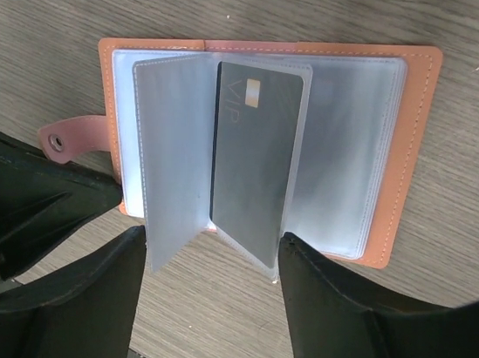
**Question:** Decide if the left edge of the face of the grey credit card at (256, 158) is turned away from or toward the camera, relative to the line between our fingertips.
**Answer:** away

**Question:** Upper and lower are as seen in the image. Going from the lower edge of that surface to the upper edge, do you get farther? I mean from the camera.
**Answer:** nope

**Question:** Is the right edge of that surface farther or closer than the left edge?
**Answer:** closer

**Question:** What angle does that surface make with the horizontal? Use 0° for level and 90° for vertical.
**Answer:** 31°

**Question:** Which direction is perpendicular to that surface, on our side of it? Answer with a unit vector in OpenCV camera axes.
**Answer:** x=-0.73, y=0.21, z=-0.65

